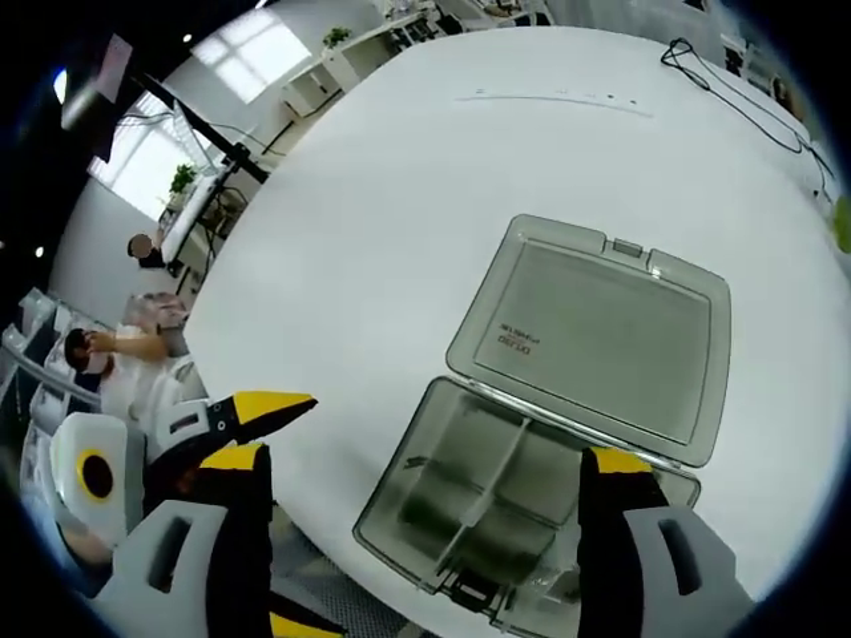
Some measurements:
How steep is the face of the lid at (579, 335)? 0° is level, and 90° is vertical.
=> 3 degrees.
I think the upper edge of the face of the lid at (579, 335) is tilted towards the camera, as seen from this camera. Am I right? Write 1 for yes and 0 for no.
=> 0
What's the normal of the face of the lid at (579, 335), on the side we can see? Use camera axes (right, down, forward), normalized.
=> (-0.37, -0.39, -0.84)
